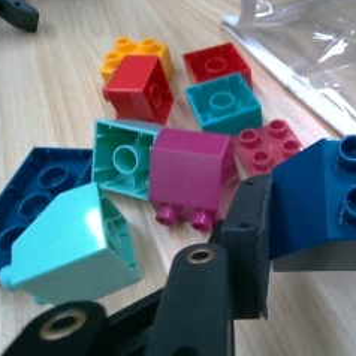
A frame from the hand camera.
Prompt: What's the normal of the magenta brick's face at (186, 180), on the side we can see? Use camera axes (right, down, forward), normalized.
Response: x=-0.43, y=0.16, z=-0.89

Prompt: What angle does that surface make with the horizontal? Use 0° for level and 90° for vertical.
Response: 46°.

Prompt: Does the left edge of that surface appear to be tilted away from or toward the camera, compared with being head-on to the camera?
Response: Away from the camera.

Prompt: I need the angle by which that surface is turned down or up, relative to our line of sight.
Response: Down by 11°.

